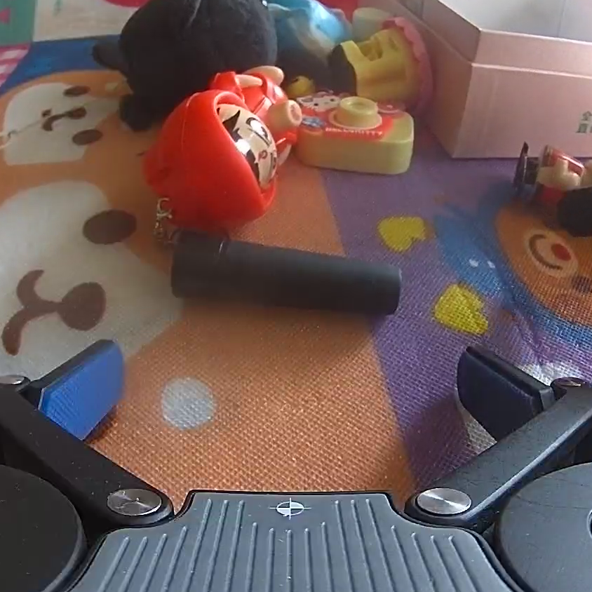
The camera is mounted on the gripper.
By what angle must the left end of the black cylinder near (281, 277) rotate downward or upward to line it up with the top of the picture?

Turn it 8° down

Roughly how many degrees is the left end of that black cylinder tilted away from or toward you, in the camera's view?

1° toward

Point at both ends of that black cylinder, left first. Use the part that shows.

(163, 259) and (400, 294)

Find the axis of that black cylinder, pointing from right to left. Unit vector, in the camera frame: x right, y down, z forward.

x=-0.99, y=-0.14, z=-0.05

